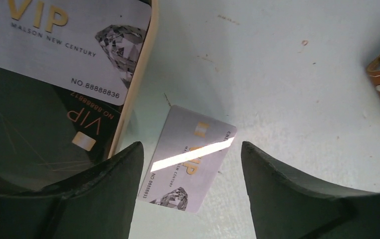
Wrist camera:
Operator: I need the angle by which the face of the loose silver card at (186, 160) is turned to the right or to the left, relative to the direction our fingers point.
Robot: 8° to the right.
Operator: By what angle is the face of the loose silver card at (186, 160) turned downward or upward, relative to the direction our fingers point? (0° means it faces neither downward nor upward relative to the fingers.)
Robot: 31° upward.
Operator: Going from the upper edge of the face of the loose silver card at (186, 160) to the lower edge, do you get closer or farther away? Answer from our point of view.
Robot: Farther away.
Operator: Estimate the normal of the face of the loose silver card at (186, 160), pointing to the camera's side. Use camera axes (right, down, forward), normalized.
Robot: [0.10, 0.33, -0.94]
